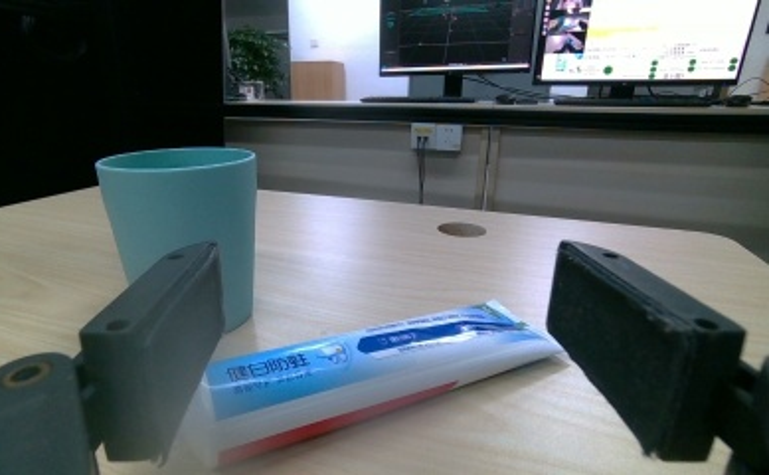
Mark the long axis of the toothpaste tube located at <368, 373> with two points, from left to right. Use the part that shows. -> <181, 428> and <548, 318>
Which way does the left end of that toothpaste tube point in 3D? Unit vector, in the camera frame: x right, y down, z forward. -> [-0.82, 0.10, -0.56]
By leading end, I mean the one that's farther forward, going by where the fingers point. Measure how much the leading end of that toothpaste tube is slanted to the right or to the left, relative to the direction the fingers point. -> to the right by 60°
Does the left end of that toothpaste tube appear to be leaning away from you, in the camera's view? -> nope
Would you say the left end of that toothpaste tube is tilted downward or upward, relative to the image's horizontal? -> downward
